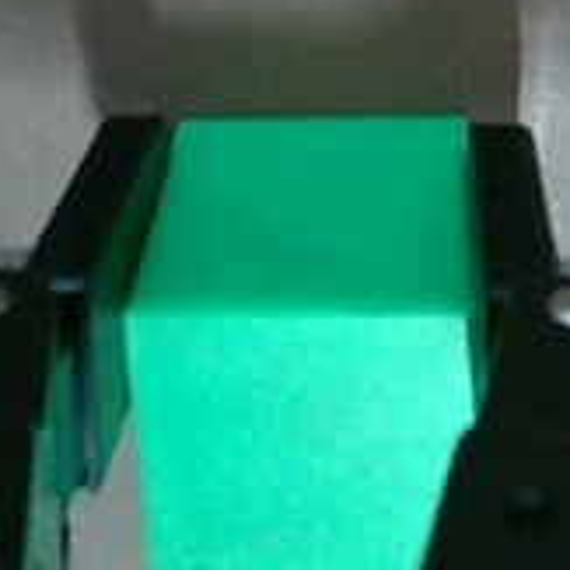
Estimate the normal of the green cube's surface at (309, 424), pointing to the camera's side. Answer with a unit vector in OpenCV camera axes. [-0.06, 0.53, -0.85]
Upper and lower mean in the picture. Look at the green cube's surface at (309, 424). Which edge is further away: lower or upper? lower
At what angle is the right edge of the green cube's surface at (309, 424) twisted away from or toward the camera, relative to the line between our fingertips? away by 1°
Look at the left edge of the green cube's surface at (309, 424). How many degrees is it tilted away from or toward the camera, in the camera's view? away by 3°
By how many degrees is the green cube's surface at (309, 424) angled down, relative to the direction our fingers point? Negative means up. 5
